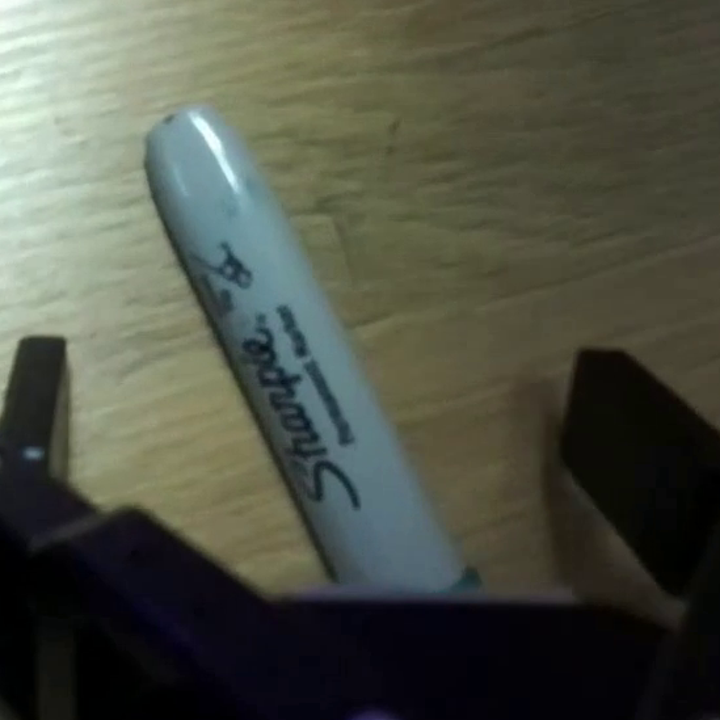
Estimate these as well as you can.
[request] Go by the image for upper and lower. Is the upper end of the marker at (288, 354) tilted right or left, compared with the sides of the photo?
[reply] Left.
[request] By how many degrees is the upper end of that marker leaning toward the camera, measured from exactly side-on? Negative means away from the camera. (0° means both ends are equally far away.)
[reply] 1
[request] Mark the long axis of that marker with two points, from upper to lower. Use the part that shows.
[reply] (171, 115) and (414, 611)
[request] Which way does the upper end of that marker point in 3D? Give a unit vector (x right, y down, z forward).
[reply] (-0.43, -0.90, -0.05)
